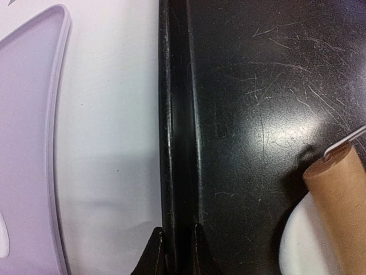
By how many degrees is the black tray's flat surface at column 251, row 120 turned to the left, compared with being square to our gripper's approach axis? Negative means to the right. 12
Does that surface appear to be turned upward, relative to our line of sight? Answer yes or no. yes
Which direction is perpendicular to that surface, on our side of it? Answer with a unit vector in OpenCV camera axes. (-0.15, -0.11, -0.98)
